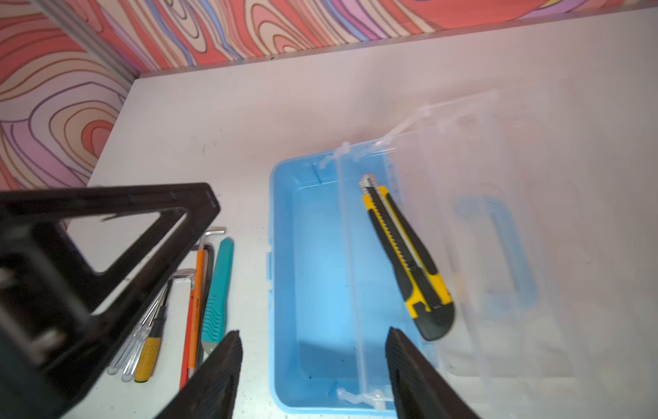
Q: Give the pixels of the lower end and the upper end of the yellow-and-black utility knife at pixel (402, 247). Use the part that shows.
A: (448, 335) and (365, 175)
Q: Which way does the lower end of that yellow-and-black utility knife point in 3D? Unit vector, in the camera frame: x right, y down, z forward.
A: x=0.35, y=0.83, z=-0.44
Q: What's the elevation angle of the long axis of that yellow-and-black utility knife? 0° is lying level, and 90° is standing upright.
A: 3°
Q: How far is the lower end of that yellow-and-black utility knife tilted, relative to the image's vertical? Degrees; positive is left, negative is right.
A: -27
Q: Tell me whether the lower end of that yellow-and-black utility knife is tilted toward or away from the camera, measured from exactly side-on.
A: Toward
